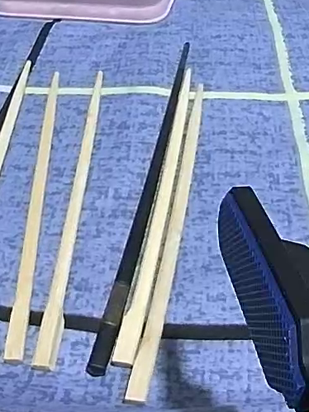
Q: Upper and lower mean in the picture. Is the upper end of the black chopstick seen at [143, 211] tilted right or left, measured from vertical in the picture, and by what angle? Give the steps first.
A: Ends: upper [187, 42]; lower [93, 376]
Result: right by 16 deg
